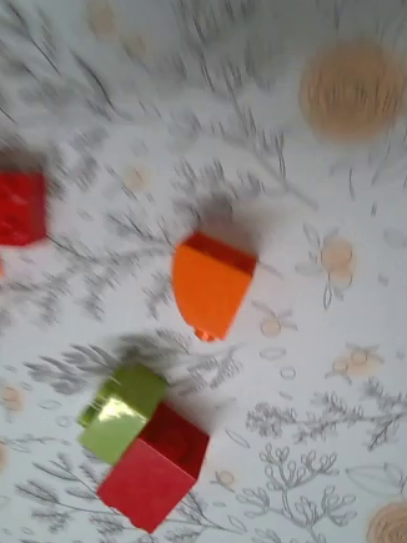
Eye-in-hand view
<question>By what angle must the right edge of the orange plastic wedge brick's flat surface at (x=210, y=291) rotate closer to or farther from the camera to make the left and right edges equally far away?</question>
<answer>turn it 12 degrees farther from the camera</answer>
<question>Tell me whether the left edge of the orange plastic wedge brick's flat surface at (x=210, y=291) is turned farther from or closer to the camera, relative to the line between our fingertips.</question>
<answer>farther</answer>
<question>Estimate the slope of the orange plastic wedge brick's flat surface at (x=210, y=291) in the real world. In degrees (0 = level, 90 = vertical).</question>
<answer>2 degrees</answer>
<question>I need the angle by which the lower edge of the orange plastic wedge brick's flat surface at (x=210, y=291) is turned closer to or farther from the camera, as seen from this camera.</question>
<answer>17 degrees farther</answer>
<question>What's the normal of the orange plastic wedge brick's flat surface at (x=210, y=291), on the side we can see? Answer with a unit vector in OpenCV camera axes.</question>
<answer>(-0.22, 0.25, -0.94)</answer>
